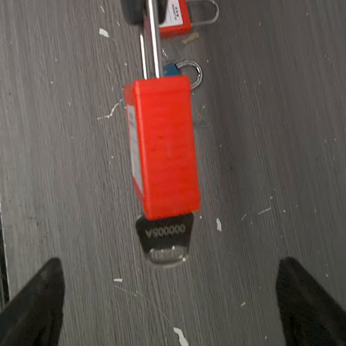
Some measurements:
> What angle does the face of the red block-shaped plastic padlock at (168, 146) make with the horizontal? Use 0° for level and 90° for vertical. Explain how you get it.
Normal (right, down, forward): (0.24, 0.24, -0.94)
Up: (0.24, 0.08, -0.97)
Result: 9°
